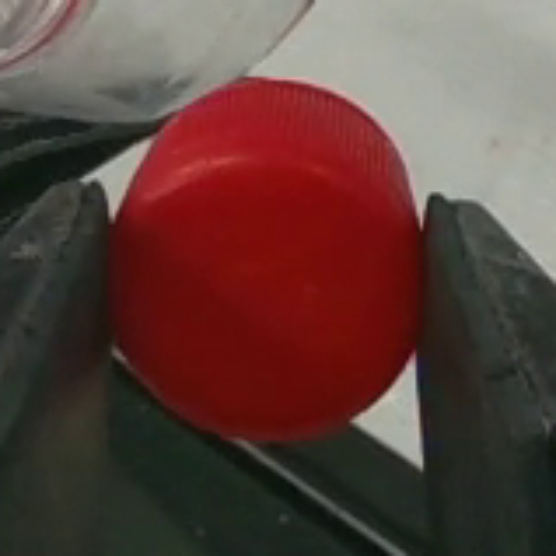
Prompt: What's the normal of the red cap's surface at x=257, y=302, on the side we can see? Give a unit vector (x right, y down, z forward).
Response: x=0.02, y=0.35, z=-0.94

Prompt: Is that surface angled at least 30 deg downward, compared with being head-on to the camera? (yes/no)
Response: no

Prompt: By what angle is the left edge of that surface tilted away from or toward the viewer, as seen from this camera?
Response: 0 deg

